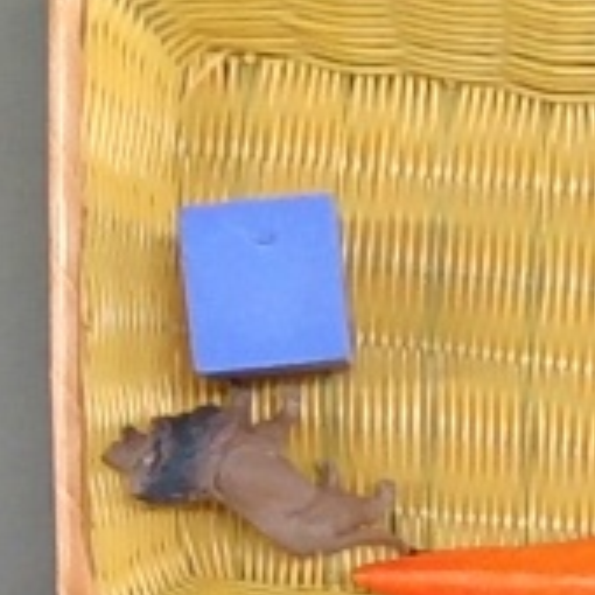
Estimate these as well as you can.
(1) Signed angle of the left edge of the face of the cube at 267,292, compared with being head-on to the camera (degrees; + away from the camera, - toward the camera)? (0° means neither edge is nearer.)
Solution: 7
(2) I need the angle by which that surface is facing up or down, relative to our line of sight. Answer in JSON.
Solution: {"direction": "up", "degrees": 7}
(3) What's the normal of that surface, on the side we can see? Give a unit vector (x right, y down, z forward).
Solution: x=-0.10, y=-0.12, z=-0.99
